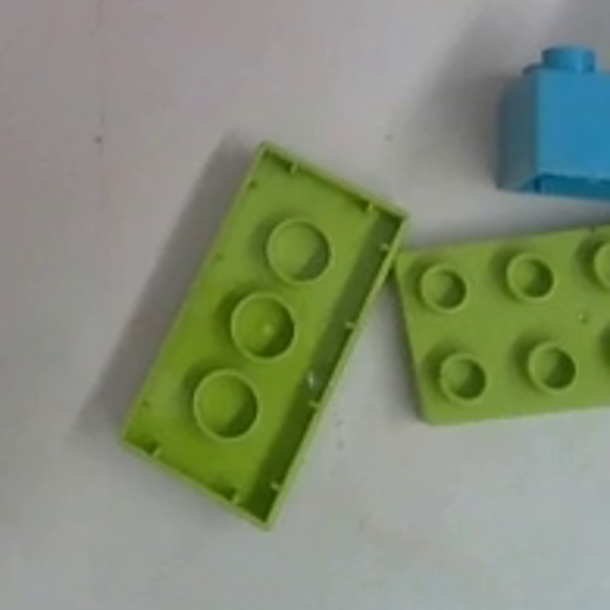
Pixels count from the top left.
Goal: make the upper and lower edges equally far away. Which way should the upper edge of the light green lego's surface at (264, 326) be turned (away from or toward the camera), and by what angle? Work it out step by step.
Normal (right, down, forward): [0.04, -0.04, -1.00]
Result: turn it 2° toward the camera

